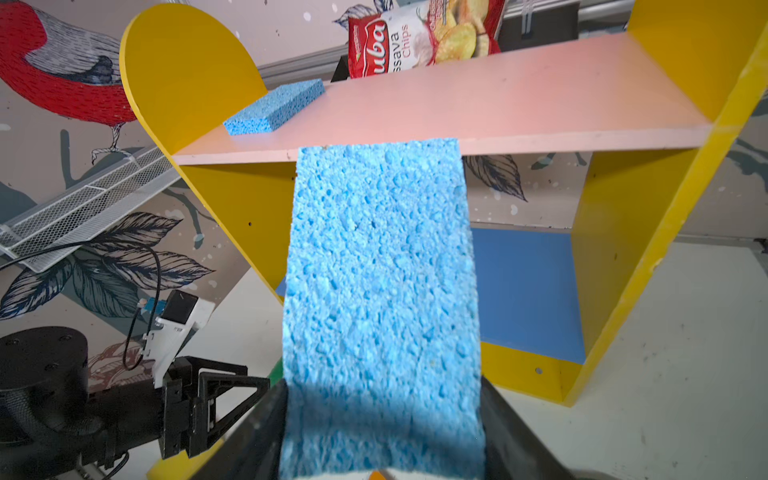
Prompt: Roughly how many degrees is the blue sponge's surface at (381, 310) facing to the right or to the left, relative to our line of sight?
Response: to the left by 5 degrees

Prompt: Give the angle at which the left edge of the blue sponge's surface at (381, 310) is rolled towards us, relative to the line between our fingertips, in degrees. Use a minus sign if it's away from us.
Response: -5

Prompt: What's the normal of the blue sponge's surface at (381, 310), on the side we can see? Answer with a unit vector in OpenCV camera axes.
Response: (-0.08, -0.28, -0.96)

